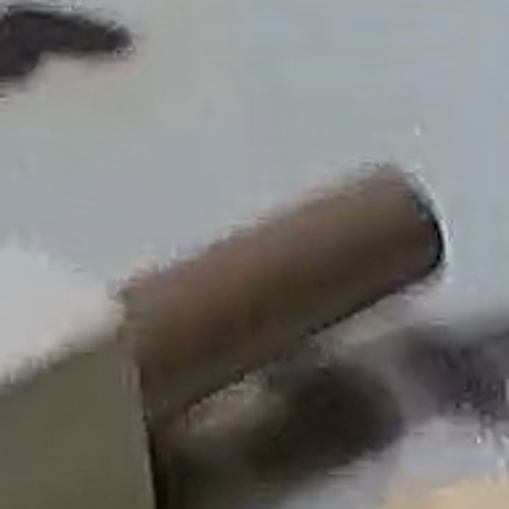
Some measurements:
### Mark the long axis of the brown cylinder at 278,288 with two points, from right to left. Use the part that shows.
431,207 and 125,370

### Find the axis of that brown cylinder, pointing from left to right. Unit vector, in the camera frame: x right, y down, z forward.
[0.77, -0.40, 0.50]

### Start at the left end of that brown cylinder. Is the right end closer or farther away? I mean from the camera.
farther away

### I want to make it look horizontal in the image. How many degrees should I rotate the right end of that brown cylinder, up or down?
turn it down by 28 degrees

